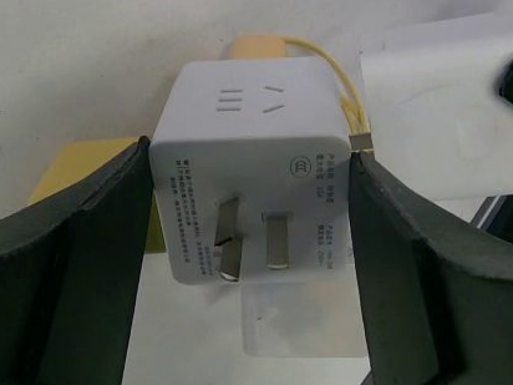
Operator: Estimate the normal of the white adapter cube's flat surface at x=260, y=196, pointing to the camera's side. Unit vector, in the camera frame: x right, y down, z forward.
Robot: [-0.05, 0.50, -0.86]
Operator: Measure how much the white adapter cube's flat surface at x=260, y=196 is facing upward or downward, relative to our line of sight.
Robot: down by 31°
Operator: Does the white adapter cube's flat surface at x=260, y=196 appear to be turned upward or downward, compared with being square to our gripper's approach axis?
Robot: up
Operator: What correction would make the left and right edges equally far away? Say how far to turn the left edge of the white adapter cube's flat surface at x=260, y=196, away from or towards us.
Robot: turn it towards us by 3°
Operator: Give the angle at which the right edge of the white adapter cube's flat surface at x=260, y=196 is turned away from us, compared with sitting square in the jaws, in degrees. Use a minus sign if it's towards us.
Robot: -1
